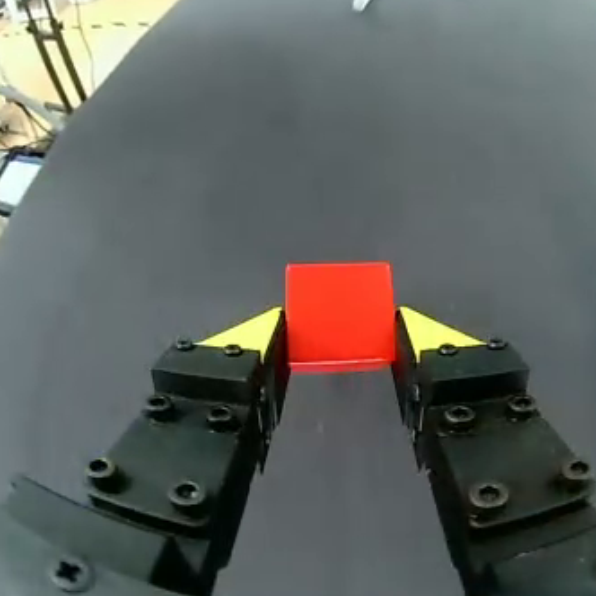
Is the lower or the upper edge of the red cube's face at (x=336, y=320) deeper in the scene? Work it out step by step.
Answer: Normal (right, down, forward): x=-0.06, y=-0.28, z=-0.96
Result: the upper edge
